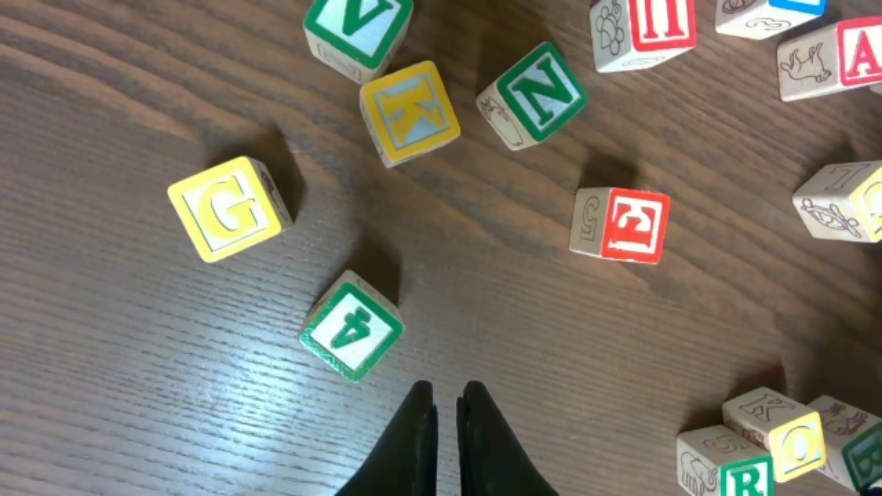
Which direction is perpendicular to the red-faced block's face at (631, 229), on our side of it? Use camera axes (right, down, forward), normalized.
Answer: x=0.16, y=0.10, z=-0.98
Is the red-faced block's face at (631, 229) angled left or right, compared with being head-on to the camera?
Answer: right
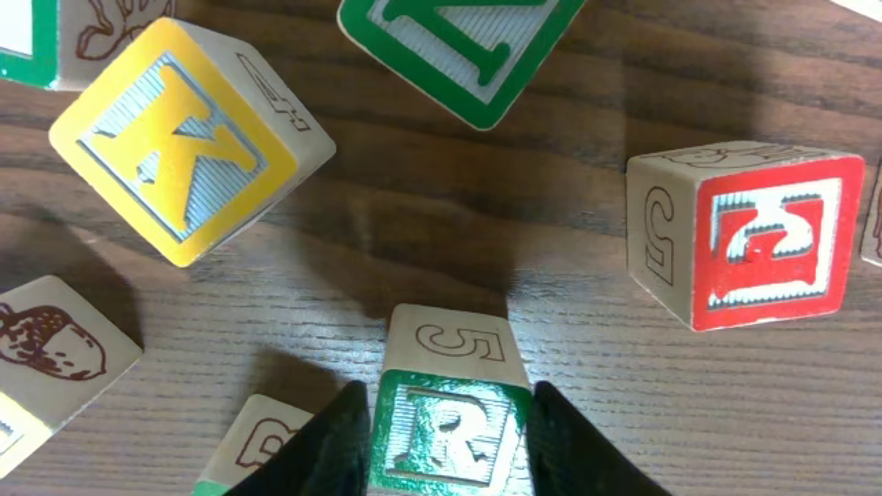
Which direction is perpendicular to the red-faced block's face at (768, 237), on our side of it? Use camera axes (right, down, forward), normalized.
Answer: x=-0.01, y=0.31, z=-0.95
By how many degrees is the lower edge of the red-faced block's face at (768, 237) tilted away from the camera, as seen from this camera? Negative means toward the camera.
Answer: 21
